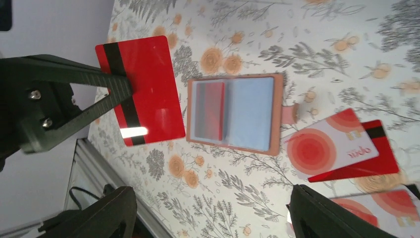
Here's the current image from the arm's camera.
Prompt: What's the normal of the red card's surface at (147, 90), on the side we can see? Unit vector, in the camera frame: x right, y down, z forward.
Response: (0.08, 0.31, -0.95)

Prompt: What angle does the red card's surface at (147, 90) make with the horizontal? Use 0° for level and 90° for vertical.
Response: 45 degrees

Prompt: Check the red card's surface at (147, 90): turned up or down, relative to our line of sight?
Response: down

